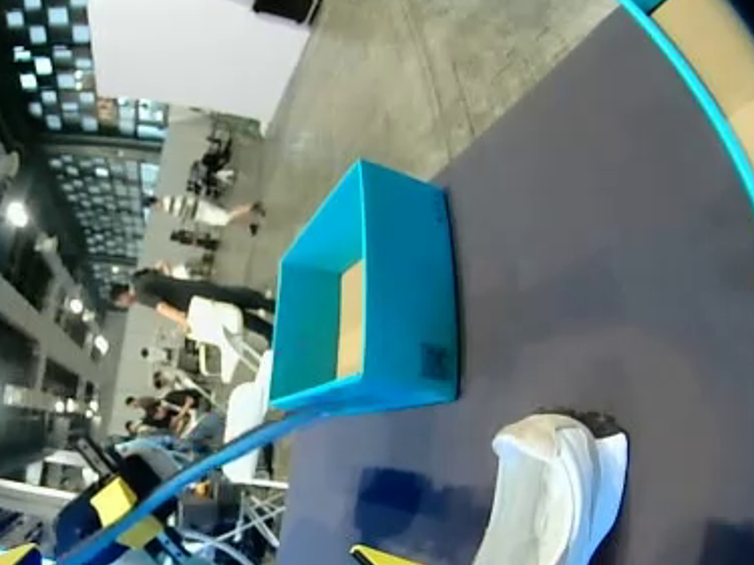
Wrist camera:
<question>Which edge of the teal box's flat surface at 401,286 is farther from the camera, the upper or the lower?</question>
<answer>upper</answer>
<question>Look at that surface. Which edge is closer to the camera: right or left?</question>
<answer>left</answer>
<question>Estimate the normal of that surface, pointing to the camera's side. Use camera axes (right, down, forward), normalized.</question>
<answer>x=0.51, y=-0.34, z=-0.79</answer>
